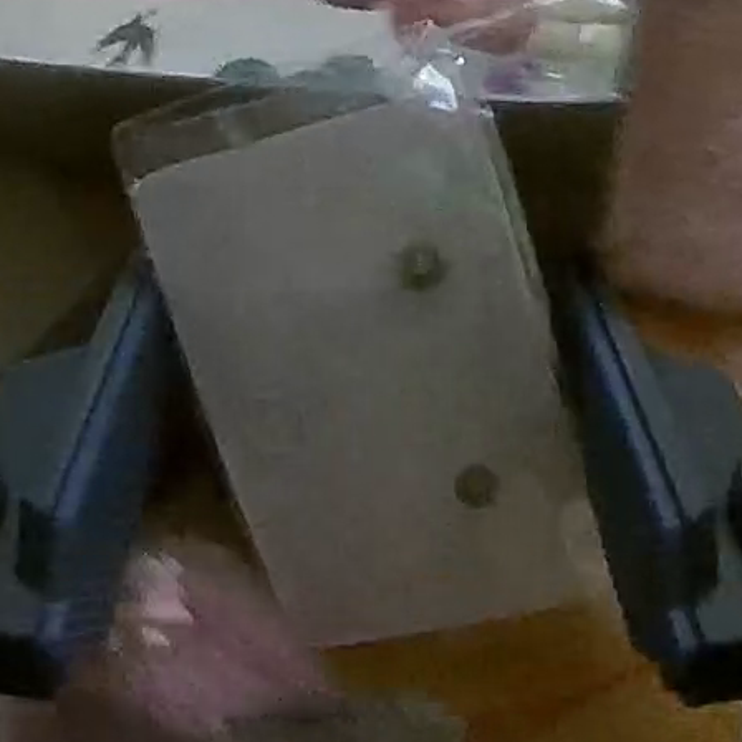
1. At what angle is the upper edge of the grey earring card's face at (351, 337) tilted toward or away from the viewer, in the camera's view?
13° toward the viewer
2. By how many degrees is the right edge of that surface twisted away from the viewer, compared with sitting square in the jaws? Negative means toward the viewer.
-3
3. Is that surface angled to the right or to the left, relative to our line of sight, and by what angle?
3° to the left
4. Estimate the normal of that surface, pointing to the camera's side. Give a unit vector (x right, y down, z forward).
(-0.04, 0.25, -0.97)
